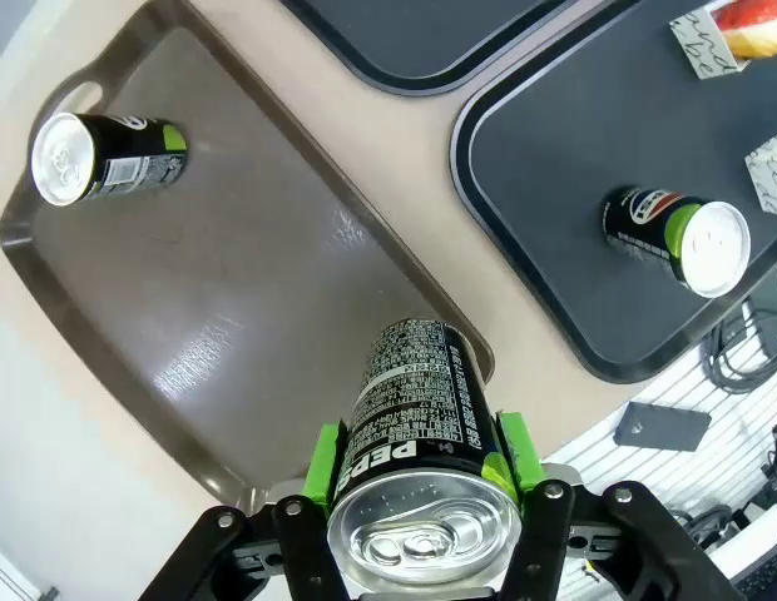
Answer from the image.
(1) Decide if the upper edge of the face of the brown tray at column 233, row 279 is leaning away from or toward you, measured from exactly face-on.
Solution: Toward me
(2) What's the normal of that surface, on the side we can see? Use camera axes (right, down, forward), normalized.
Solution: [-0.06, 0.31, -0.95]
